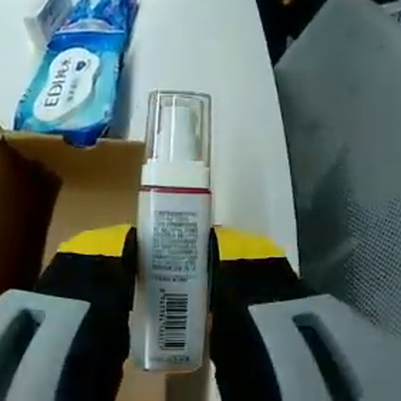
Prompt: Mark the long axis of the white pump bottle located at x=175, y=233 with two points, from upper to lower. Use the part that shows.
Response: x=179, y=90 and x=170, y=371

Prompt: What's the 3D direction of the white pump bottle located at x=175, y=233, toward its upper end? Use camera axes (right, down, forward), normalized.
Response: [0.01, -1.00, 0.07]

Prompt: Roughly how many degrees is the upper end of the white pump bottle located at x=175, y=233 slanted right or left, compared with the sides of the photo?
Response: Right by 2°.

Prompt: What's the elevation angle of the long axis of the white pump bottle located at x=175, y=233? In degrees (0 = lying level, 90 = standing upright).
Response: 16°.

